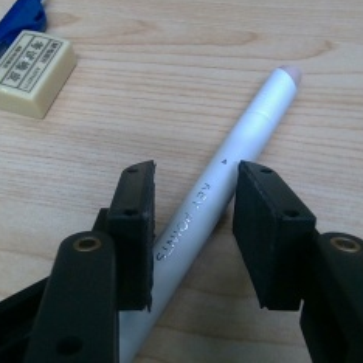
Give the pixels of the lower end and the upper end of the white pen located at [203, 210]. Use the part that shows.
[114, 358] and [289, 65]

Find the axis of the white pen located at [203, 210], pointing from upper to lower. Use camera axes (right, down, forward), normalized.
x=-0.50, y=0.78, z=-0.37

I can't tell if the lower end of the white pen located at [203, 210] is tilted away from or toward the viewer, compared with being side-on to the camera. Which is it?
Toward the viewer.

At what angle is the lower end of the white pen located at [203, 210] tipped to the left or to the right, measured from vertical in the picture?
31 deg to the left.

